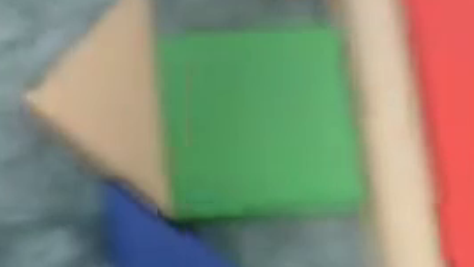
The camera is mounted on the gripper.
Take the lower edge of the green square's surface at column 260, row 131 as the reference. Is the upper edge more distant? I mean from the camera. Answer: Yep.
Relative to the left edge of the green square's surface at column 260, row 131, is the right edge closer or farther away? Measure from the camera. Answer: Farther away.
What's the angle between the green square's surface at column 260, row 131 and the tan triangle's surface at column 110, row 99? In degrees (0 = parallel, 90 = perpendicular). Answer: 2°.
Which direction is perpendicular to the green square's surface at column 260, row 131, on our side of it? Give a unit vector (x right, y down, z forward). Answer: (0.30, -0.27, -0.92)
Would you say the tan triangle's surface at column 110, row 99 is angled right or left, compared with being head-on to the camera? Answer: Right.
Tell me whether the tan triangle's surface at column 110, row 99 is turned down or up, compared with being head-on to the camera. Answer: Up.
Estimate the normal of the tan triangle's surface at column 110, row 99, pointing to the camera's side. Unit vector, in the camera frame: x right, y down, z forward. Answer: (0.32, -0.29, -0.90)
